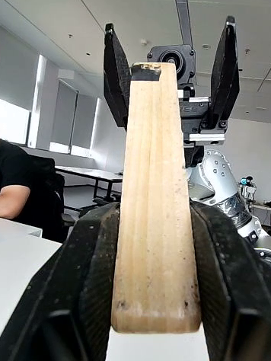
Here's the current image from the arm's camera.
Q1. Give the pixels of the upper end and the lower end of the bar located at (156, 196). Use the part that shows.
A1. (154, 62) and (158, 333)

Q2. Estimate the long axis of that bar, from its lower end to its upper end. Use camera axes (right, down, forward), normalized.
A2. x=0.04, y=-0.80, z=0.60

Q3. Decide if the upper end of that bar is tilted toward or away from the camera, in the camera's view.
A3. Away

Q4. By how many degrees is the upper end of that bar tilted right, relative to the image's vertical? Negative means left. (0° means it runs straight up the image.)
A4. -1

